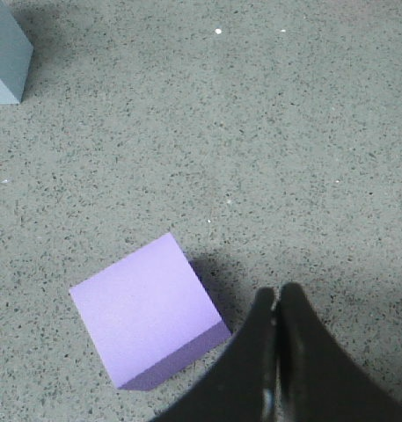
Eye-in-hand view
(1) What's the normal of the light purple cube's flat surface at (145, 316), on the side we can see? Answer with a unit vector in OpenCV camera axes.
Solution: [-0.14, -0.38, -0.91]
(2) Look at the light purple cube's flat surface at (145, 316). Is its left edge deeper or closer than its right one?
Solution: deeper
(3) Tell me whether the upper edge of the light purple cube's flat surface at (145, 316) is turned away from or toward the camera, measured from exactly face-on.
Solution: away
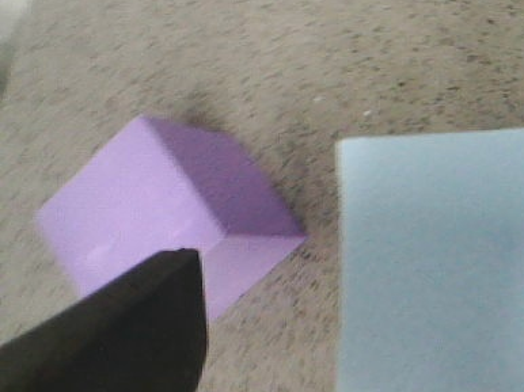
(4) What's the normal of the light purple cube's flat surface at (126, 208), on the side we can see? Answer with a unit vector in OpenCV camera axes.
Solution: [-0.52, -0.06, -0.85]
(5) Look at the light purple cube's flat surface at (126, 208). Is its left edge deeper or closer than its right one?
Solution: deeper
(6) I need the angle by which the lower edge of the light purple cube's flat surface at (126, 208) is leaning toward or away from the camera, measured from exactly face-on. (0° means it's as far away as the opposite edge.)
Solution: 4° toward
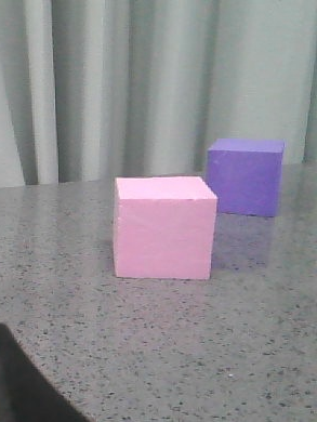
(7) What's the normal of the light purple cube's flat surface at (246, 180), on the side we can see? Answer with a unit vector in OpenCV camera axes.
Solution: [-0.24, 0.28, -0.93]
